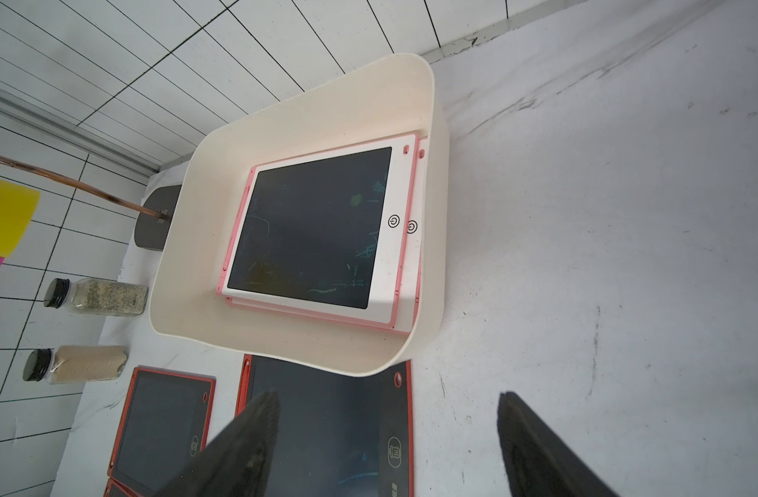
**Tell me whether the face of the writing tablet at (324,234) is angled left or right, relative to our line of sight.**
Left

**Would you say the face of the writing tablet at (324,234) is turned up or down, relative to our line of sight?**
Up

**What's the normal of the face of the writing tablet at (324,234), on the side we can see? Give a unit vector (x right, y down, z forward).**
[-0.50, -0.28, -0.82]

